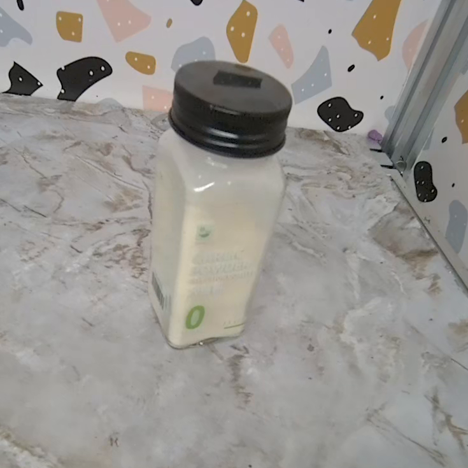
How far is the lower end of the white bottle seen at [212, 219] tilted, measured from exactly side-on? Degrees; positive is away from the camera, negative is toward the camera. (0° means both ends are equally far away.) 32
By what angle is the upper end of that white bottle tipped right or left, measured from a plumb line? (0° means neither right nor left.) Left by 1 degree.
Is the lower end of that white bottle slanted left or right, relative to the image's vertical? Left.
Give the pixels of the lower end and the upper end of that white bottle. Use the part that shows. [192, 350] and [236, 64]
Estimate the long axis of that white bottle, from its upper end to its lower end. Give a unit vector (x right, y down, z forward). [-0.18, 0.84, 0.51]
